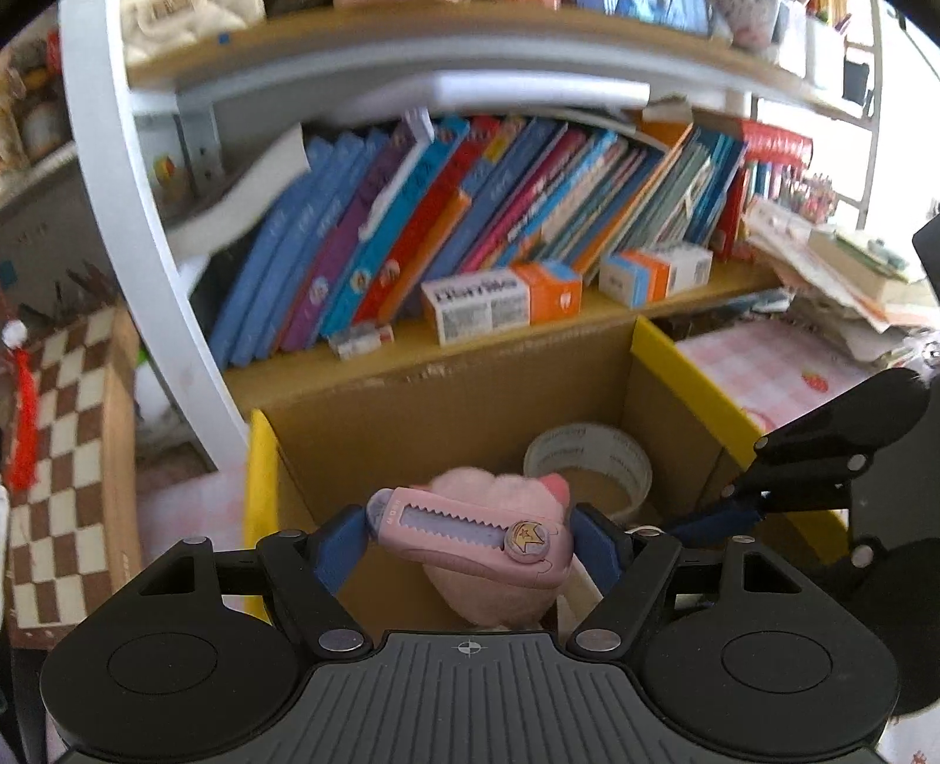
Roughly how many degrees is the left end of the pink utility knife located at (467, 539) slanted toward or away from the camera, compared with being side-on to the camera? 10 deg away.
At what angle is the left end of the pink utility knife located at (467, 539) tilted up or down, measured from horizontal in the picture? 14 deg up.
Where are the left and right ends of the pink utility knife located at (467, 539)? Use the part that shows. (365, 510) and (570, 562)
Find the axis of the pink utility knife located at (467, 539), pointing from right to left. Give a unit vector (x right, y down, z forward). [-0.96, -0.17, 0.24]
